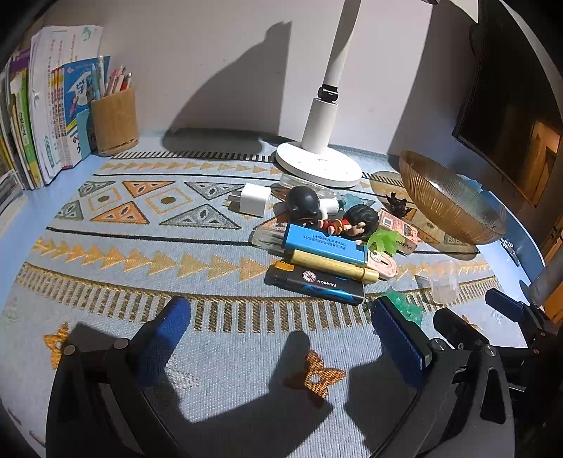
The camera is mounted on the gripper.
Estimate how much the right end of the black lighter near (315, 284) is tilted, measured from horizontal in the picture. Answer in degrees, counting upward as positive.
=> -14
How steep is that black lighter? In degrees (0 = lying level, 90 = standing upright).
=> 1°
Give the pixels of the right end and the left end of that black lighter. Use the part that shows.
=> (365, 296) and (266, 271)
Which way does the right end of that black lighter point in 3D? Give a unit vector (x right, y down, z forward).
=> (0.96, 0.26, -0.04)
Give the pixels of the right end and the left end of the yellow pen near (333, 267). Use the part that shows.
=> (378, 279) and (288, 255)
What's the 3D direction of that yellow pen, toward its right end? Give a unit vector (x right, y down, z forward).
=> (0.96, 0.27, -0.04)
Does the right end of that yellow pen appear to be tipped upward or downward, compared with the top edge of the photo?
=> Downward
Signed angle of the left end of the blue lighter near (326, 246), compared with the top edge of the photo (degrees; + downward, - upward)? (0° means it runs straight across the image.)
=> -17
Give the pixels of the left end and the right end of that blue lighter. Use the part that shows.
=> (285, 233) and (367, 259)
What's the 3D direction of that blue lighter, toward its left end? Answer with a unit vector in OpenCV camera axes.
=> (-0.95, -0.30, 0.04)
